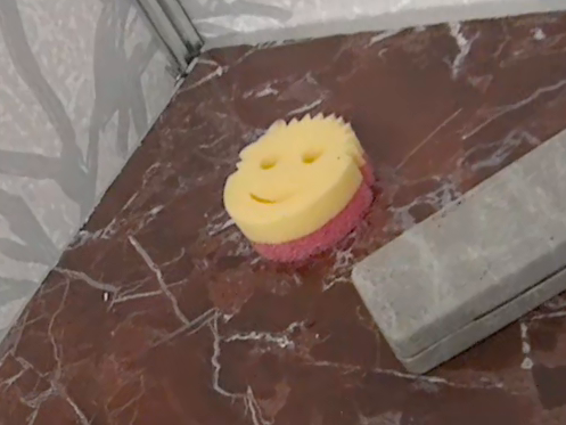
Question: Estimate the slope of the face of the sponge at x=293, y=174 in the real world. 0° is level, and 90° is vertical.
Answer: 1 deg

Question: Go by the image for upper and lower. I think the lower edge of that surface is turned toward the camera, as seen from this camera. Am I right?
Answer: yes

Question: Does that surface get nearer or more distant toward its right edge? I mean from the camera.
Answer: nearer

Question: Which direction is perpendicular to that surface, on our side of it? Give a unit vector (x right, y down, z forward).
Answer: (-0.45, -0.64, -0.62)

